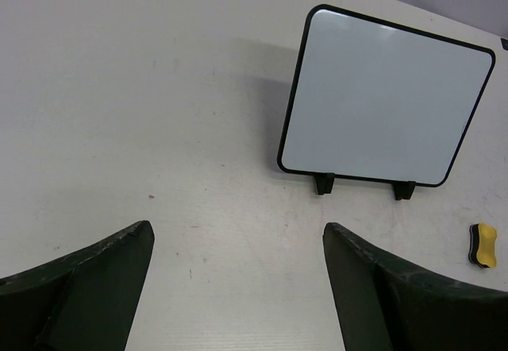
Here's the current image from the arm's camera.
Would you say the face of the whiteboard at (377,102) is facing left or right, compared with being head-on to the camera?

Right

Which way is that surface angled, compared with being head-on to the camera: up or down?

Down

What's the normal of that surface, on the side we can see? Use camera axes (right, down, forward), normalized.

[0.26, 0.34, -0.90]

